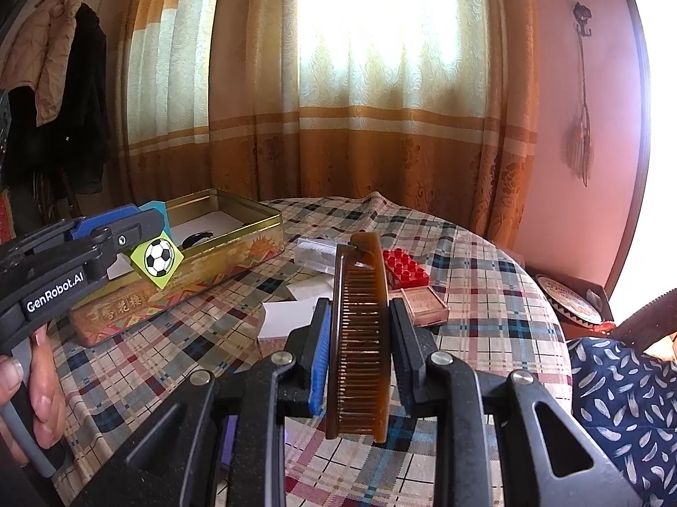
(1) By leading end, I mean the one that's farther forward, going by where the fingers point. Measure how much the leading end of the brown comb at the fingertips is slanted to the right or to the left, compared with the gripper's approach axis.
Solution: right by 1°
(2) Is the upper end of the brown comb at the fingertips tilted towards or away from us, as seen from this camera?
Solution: away
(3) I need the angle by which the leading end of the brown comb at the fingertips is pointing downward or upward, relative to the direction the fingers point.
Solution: up by 29°
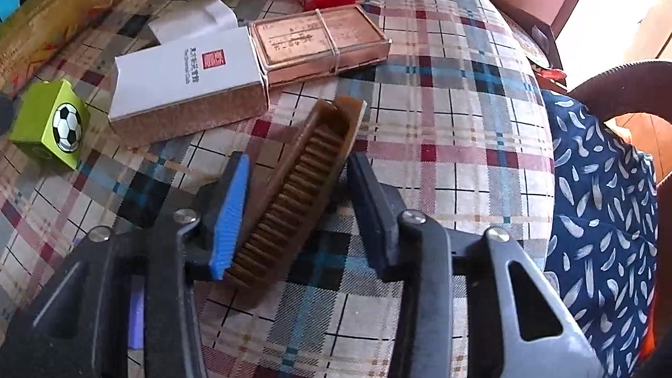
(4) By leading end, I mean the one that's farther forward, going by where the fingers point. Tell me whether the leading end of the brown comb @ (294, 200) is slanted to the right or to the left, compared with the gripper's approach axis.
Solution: right
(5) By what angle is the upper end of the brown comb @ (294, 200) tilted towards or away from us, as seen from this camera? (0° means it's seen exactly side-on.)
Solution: away by 14°
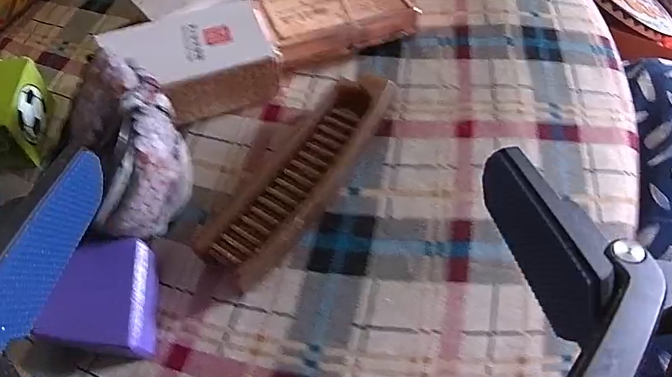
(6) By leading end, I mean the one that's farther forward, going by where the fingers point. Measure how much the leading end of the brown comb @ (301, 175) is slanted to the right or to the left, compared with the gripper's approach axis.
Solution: right by 39°
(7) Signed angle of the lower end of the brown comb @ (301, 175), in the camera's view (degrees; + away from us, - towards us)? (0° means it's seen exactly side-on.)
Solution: -25
